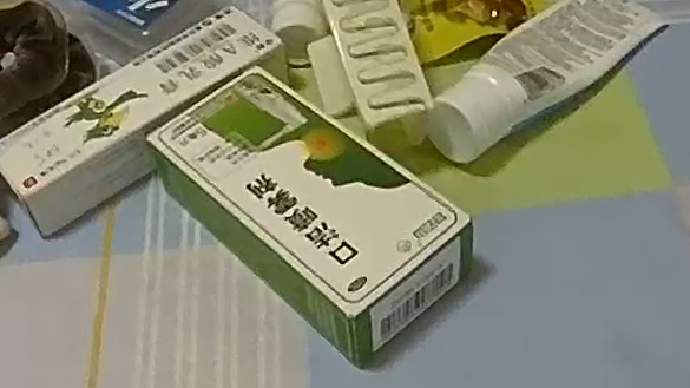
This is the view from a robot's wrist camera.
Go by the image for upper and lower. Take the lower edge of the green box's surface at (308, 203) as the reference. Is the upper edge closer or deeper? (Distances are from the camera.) Deeper.
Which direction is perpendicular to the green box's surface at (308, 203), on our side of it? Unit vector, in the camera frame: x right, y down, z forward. [-0.06, -0.66, -0.75]
